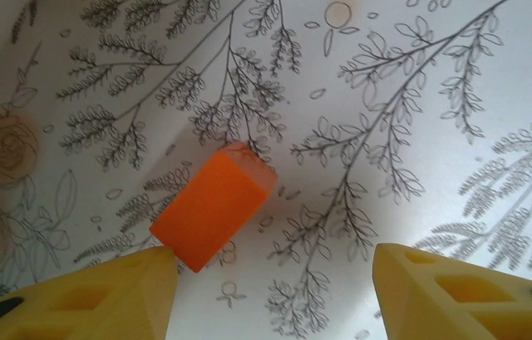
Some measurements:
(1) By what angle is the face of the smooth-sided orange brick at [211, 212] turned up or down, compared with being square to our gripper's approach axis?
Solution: 19 degrees up
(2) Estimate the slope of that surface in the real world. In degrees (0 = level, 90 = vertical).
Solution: 6 degrees
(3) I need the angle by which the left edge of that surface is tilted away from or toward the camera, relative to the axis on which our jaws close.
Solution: 1 degree away from the camera
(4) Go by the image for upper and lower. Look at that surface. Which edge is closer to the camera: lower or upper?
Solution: the upper edge
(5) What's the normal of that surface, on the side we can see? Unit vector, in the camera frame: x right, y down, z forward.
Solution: x=-0.03, y=0.21, z=-0.98
